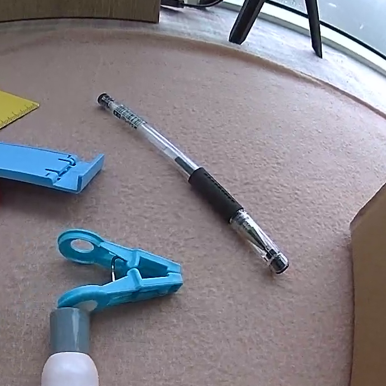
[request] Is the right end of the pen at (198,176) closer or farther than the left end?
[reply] Closer
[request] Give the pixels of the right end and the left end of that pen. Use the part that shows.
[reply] (283,271) and (100,94)
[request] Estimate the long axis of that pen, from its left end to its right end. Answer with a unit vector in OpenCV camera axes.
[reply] (0.64, 0.66, -0.39)
